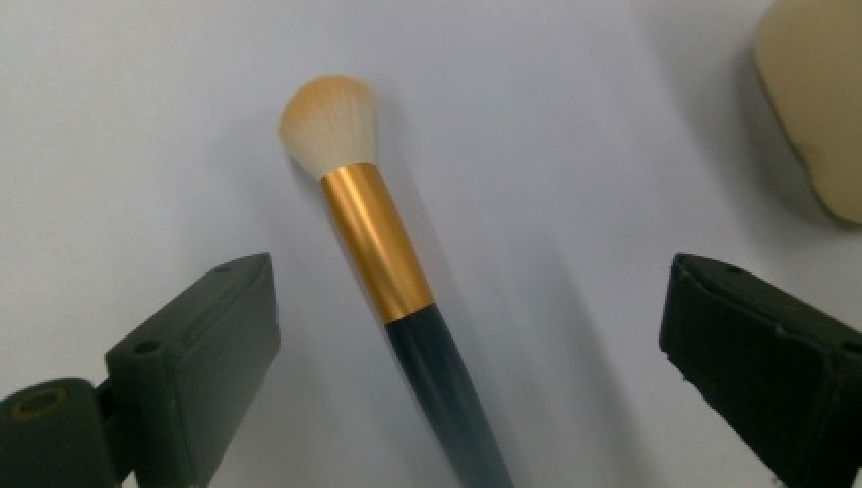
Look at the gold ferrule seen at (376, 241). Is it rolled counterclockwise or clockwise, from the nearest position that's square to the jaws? CCW.
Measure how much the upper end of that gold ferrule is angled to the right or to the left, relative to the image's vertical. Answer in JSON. {"direction": "left", "degrees": 24}
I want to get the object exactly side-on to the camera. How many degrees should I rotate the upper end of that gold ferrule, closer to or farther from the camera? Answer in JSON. {"turn": "closer", "degrees": 6}
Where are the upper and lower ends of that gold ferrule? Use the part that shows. (343, 167) and (409, 313)
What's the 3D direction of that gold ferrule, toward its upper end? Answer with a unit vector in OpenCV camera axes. x=-0.42, y=-0.91, z=0.05
